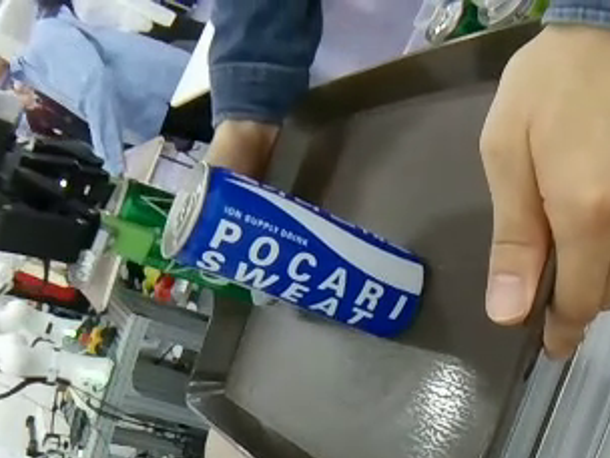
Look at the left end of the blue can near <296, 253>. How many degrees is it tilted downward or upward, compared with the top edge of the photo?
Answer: upward by 23 degrees
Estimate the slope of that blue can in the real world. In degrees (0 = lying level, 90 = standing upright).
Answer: 87 degrees
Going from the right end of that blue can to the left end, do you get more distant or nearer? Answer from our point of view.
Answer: nearer
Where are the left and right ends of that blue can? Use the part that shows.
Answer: <173, 204> and <418, 307>
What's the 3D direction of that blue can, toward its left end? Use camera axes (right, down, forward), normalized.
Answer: x=-0.82, y=-0.38, z=-0.43
